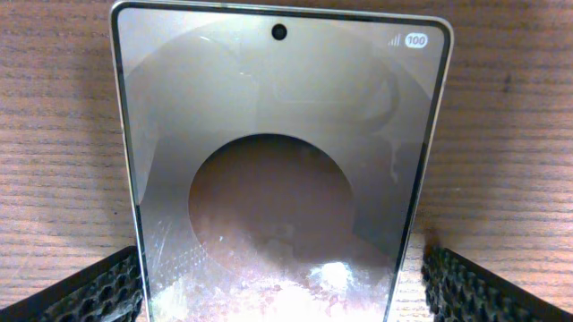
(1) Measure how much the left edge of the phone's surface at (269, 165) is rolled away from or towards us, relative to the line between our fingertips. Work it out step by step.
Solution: Normal (right, down, forward): (0.00, 0.33, -0.94)
Line between the fingertips: (1.00, 0.01, -0.01)
Result: Towards us by 1 degree
